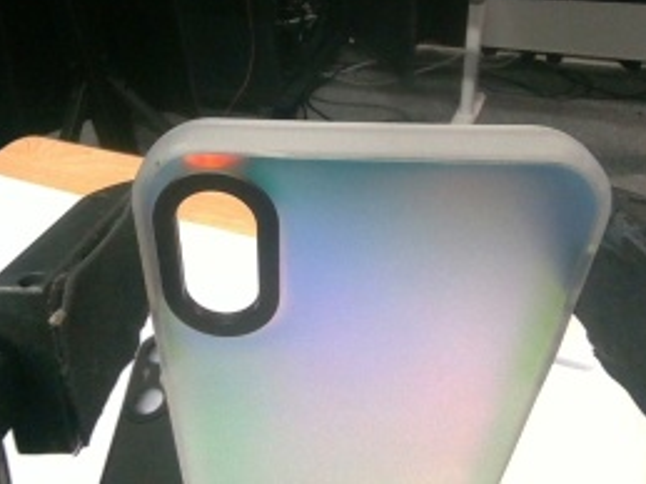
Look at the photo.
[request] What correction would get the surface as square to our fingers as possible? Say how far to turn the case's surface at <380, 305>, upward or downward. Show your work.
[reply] Normal (right, down, forward): x=0.03, y=0.57, z=-0.82
Fingers: x=-0.04, y=-0.41, z=0.91
Result: turn it 10° up
